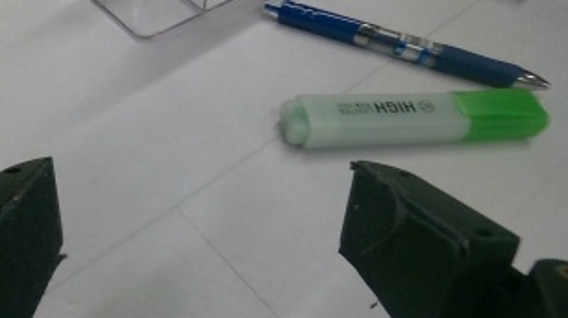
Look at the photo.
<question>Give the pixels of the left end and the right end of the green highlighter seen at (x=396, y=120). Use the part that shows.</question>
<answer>(x=279, y=122) and (x=550, y=116)</answer>
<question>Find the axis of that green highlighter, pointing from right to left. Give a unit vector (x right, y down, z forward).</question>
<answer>(-0.94, 0.01, -0.35)</answer>
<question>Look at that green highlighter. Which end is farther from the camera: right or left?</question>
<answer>The right end.</answer>
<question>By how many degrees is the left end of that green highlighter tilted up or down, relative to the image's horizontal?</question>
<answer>1° down.</answer>
